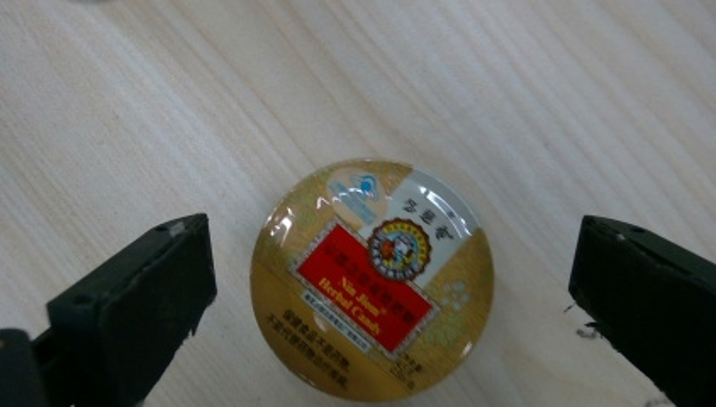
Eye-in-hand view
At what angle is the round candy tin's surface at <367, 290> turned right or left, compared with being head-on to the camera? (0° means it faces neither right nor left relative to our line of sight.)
1 degree right
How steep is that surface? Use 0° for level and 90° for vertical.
2 degrees
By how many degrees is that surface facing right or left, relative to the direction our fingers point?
0 degrees
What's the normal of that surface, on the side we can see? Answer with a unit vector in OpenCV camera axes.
x=0.00, y=0.02, z=-1.00
